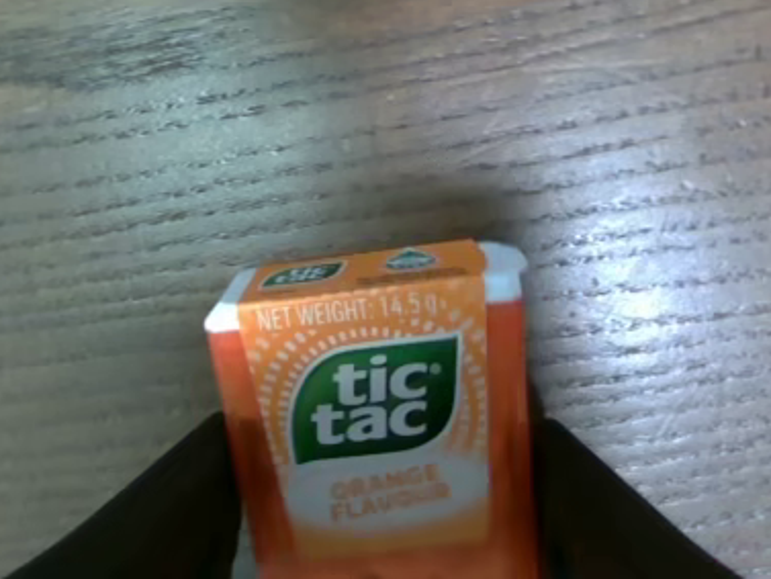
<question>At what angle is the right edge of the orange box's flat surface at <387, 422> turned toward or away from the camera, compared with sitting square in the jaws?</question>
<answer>2° away from the camera</answer>
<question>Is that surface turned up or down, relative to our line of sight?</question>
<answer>down</answer>
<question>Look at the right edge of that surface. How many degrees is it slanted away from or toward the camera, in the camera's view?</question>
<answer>1° toward the camera</answer>
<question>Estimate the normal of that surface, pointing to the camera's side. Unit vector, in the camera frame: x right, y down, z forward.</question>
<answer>(-0.01, 0.27, -0.96)</answer>
